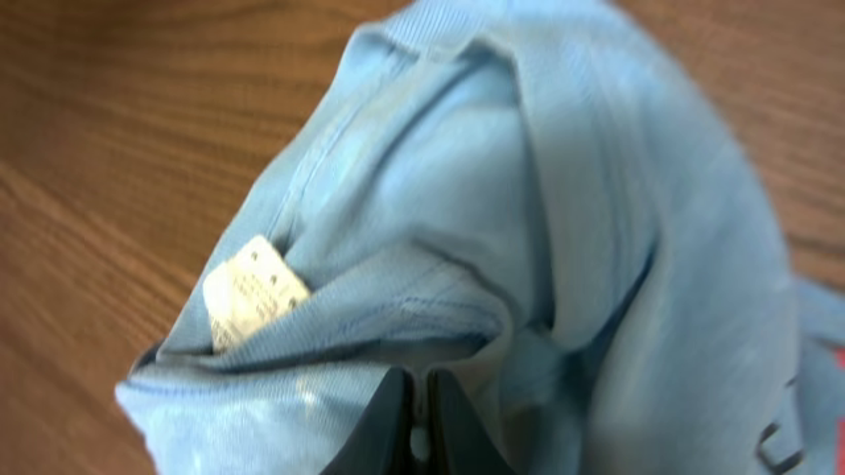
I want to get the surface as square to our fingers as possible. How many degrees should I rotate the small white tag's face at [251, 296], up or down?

Turn it down by 34°

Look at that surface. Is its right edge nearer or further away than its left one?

Nearer

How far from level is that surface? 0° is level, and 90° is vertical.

11°

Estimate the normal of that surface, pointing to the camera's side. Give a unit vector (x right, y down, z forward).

x=-0.12, y=-0.17, z=-0.98

